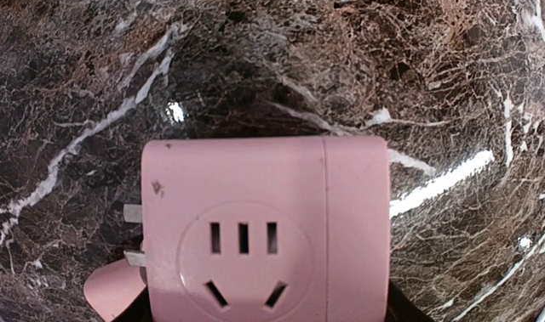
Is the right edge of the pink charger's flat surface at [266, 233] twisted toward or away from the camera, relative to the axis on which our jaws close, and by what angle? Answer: Toward by 1 degree.
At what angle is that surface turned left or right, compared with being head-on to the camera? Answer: Left by 1 degree.
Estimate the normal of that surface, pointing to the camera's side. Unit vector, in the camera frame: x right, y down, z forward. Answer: (-0.01, 0.05, -1.00)
